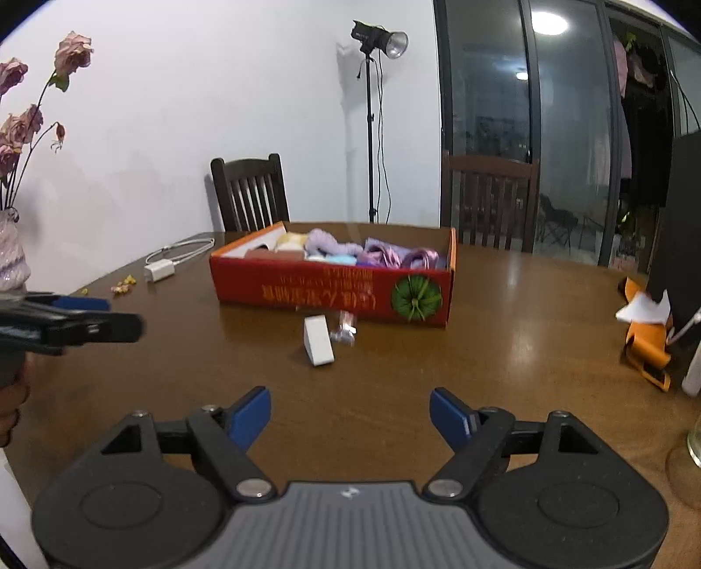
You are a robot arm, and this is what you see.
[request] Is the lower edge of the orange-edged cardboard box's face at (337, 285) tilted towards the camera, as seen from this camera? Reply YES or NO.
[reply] NO
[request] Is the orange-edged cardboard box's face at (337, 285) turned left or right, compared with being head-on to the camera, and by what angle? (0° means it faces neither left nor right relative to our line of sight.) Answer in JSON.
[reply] {"direction": "left", "degrees": 21}
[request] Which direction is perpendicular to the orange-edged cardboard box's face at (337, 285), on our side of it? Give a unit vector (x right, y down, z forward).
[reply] [-0.30, 0.40, -0.87]
